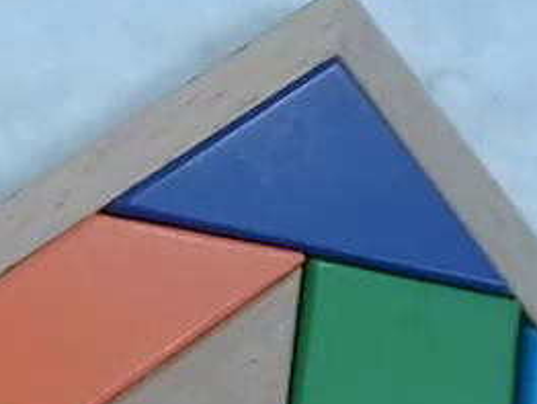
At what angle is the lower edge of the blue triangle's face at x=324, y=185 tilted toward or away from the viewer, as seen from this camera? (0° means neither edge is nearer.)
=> 22° toward.
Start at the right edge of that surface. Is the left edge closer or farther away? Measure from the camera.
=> Closer.
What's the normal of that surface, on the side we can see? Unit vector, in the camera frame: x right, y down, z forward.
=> [0.41, -0.32, -0.85]
